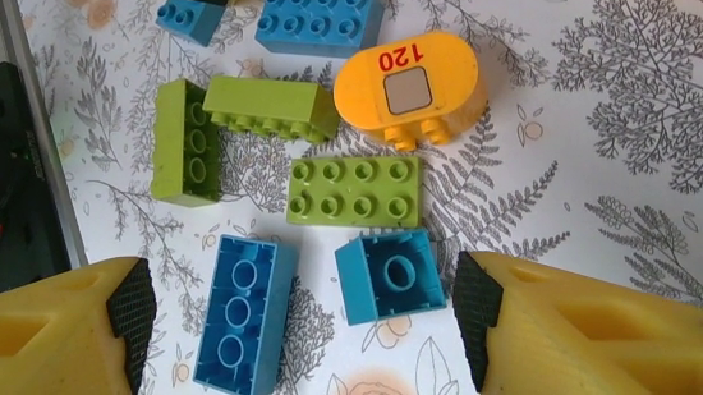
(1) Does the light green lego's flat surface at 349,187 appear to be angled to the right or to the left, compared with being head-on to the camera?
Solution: Left.
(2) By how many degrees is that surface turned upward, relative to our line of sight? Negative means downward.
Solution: 11
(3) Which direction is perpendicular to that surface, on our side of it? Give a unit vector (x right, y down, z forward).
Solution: (-0.34, -0.17, -0.93)
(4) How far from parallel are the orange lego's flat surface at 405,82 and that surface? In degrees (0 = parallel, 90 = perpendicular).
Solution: 1°.
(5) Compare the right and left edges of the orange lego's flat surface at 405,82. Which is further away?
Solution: Left.
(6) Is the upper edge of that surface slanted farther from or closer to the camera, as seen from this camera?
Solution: Farther.
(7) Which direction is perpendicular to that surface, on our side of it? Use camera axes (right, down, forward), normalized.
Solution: (-0.34, -0.14, -0.93)
